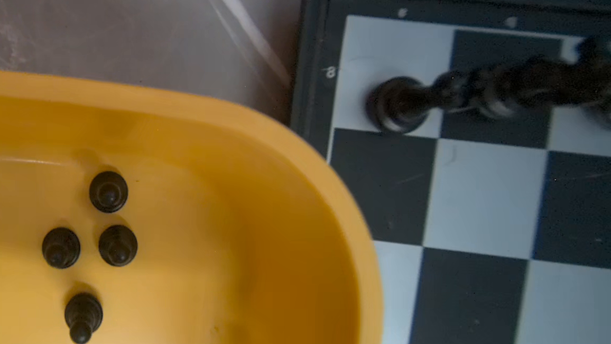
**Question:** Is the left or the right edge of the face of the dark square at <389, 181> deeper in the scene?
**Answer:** The right edge.

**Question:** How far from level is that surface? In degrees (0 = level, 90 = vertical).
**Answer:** 1 degree.

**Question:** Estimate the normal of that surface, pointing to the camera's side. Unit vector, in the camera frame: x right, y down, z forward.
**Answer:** [0.46, -0.01, -0.89]

